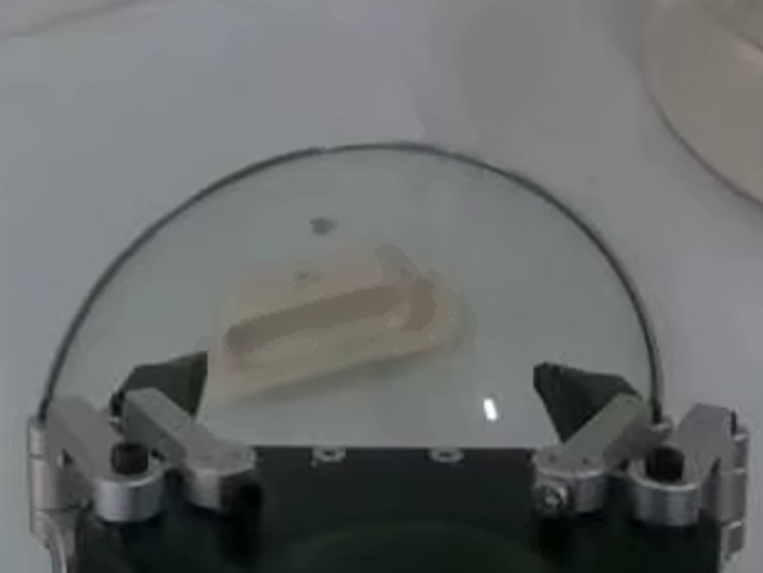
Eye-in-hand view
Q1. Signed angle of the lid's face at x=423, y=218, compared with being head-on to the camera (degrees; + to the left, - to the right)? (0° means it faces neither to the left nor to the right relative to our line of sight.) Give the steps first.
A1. Normal (right, down, forward): (-0.14, -0.59, -0.80)
Result: 8

